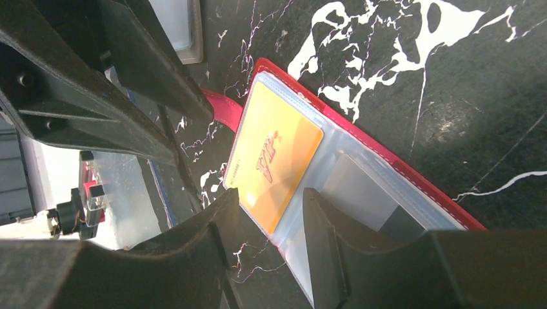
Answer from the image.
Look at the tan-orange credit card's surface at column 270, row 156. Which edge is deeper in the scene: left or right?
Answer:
Left
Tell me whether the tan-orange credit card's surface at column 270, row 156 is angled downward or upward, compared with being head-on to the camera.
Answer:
Down
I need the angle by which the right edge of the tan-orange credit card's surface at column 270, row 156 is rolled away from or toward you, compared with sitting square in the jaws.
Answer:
47° toward
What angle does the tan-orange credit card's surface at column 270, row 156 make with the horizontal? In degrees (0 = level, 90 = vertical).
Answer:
2°
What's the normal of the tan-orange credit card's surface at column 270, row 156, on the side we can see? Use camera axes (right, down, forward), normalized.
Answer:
[-0.72, 0.15, -0.67]
